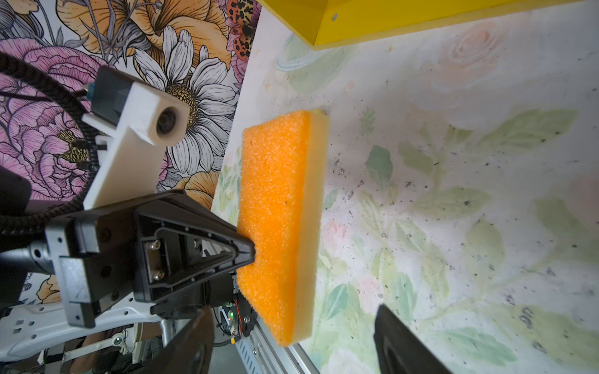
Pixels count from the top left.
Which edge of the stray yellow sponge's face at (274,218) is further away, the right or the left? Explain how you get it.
Normal (right, down, forward): [-0.74, -0.05, -0.68]
Result: Left.
